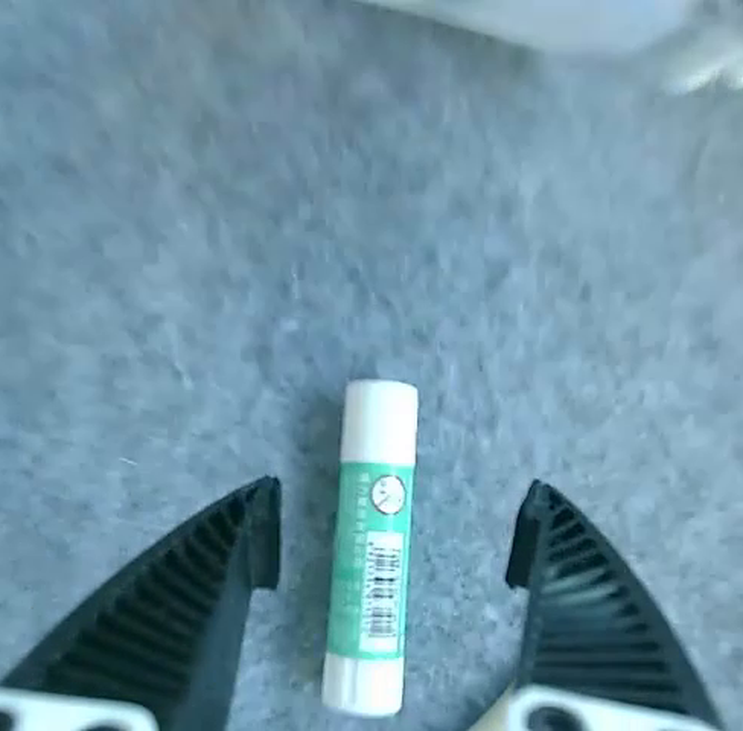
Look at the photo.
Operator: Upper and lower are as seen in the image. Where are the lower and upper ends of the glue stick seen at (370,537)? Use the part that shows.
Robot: (357,715) and (381,380)
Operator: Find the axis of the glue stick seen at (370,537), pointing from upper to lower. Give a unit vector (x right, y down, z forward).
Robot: (-0.07, 0.96, -0.28)
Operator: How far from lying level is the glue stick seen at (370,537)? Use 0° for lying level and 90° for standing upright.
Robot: 2 deg
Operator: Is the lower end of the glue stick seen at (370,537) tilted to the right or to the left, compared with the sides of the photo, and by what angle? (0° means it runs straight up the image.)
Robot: left by 4 deg
